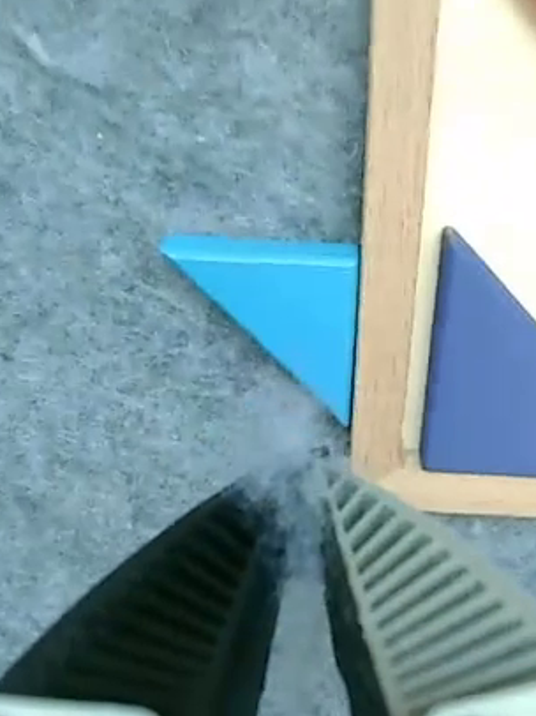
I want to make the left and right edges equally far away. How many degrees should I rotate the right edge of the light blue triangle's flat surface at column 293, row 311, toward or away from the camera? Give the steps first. Normal (right, down, forward): (-0.11, 0.46, -0.88)
Result: Turn it 5° away from the camera
